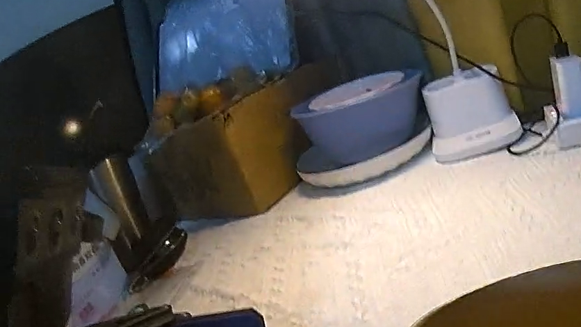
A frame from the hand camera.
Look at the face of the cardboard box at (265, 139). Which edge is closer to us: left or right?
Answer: Left.
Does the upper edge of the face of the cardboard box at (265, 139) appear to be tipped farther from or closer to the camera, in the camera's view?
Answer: Farther.
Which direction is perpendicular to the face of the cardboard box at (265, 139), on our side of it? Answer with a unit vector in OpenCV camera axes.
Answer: x=0.64, y=-0.12, z=-0.75
